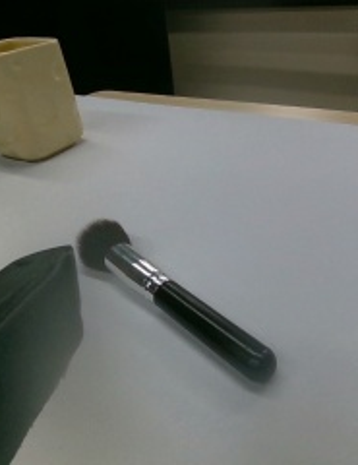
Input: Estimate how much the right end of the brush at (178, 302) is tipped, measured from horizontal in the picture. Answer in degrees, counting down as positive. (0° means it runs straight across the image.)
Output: 37
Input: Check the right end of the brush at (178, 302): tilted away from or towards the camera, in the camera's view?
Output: towards
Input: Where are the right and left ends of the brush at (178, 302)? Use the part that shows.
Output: (272, 374) and (83, 230)
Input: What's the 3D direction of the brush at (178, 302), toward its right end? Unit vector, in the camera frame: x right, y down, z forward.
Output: (0.61, 0.37, -0.70)
